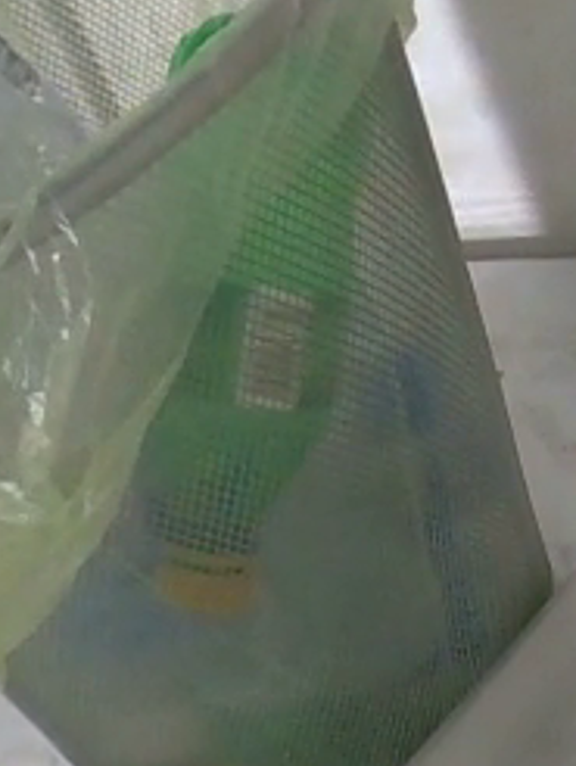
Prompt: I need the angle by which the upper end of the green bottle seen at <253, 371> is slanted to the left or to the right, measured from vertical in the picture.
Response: 18° right

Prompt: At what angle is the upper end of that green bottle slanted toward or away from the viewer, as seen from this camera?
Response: 6° toward

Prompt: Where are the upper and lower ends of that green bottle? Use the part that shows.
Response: <338, 111> and <175, 606>

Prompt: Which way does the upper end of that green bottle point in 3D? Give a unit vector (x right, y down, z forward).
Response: (0.31, -0.95, -0.10)

